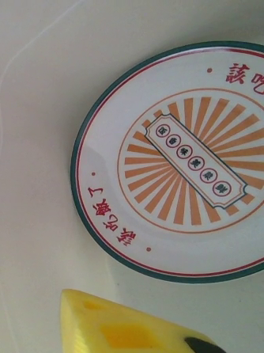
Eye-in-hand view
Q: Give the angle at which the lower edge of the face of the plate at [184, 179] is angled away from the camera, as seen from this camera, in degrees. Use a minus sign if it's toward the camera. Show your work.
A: Normal (right, down, forward): x=-0.40, y=-0.17, z=-0.90
Result: -10
